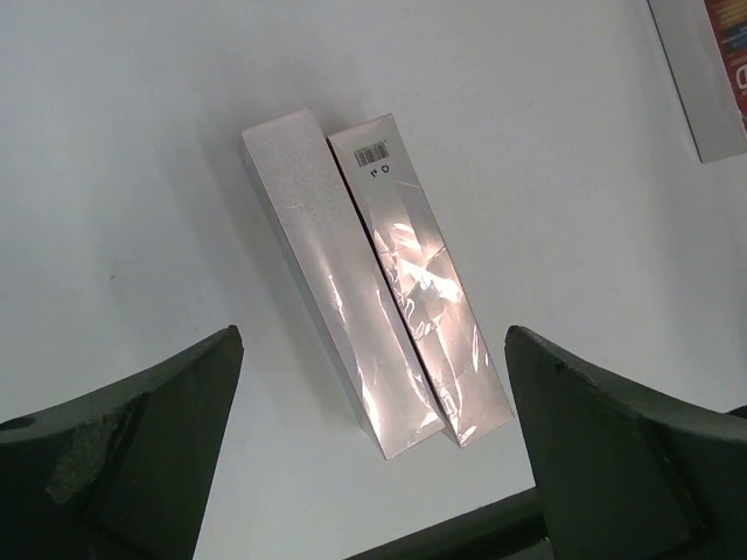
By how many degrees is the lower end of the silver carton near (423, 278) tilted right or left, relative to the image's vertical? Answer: 23° right
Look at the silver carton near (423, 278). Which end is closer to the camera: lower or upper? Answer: upper
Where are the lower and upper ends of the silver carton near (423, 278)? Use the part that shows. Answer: (490, 435) and (357, 124)
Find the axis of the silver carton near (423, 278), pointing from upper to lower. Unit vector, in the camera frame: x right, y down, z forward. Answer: x=0.40, y=0.91, z=0.10
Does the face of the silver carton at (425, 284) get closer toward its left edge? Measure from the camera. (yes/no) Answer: yes
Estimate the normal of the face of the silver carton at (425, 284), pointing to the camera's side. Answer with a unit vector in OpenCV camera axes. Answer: x=0.26, y=-0.01, z=-0.96
